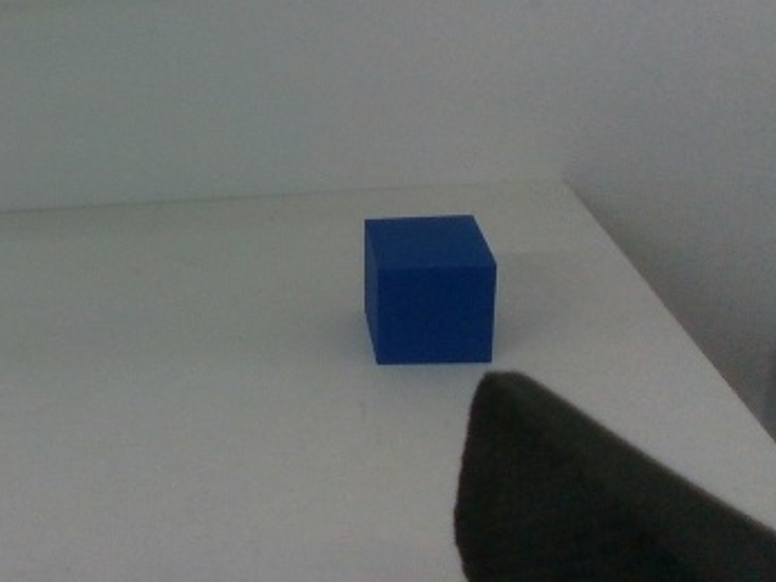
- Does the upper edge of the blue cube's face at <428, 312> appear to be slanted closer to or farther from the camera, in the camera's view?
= closer
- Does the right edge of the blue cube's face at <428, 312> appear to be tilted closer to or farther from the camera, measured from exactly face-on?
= farther
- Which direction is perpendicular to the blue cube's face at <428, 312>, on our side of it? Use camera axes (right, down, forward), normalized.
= x=0.10, y=0.56, z=-0.82
